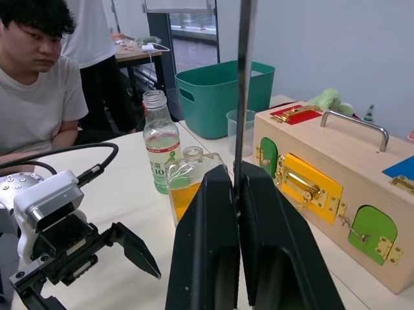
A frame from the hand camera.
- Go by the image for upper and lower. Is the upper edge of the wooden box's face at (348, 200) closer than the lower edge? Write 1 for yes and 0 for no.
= 1
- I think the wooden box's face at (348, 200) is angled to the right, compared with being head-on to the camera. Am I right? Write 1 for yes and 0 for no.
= 0
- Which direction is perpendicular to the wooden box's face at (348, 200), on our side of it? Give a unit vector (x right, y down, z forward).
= (-0.91, 0.22, -0.34)
